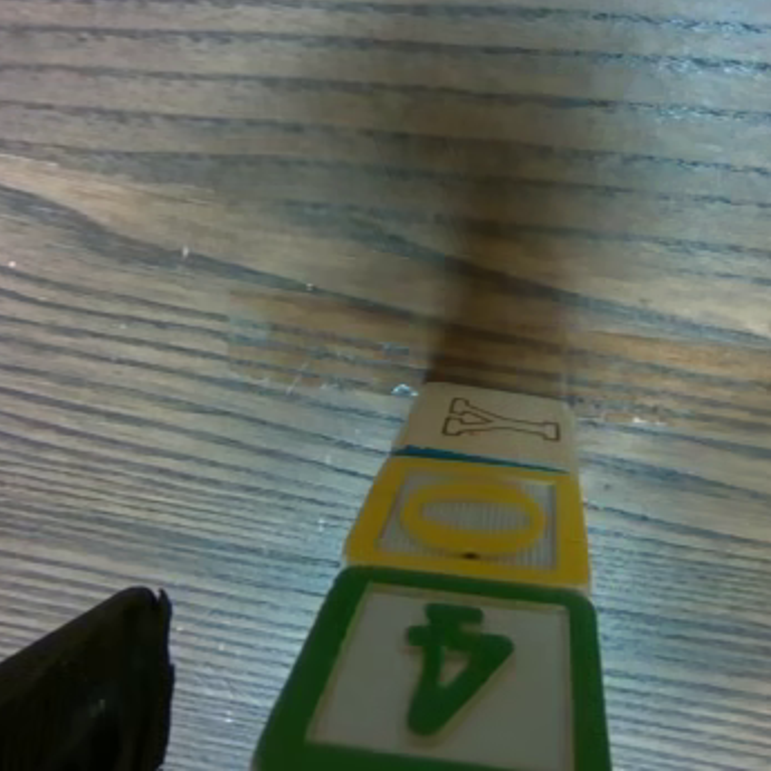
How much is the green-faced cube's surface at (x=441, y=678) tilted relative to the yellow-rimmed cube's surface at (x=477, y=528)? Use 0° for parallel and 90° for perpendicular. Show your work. Normal (right, down, forward): (0.06, -0.92, -0.38)
Other normal: (0.06, -0.93, -0.37)
Result: 1°
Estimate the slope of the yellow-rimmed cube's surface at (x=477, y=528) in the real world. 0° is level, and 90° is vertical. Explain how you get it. Normal (right, down, forward): (0.06, -0.93, -0.37)
Up: (-0.21, 0.32, -0.92)
Result: 88°
